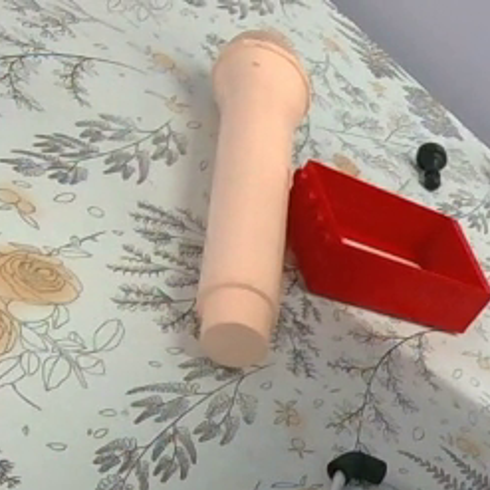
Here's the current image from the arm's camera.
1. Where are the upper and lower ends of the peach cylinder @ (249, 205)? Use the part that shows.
(264, 30) and (235, 367)
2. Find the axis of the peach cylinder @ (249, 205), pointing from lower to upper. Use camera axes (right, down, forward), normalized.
x=0.08, y=-0.61, z=0.79
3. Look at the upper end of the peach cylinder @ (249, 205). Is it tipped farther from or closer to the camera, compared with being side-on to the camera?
farther from the camera
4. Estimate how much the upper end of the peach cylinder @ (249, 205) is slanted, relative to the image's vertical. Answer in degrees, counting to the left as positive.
-5
